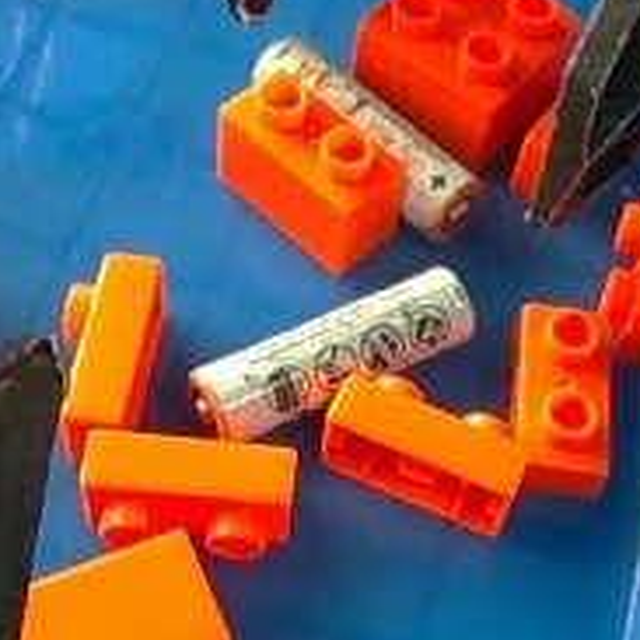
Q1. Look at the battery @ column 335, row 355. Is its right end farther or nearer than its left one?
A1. farther

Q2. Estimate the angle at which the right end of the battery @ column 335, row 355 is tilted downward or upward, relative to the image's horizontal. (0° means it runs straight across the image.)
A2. upward by 24 deg

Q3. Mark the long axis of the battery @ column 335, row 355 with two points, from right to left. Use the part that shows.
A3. column 469, row 296 and column 199, row 415

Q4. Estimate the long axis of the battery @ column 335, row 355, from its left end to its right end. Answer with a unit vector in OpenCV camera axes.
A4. [0.88, -0.38, 0.30]

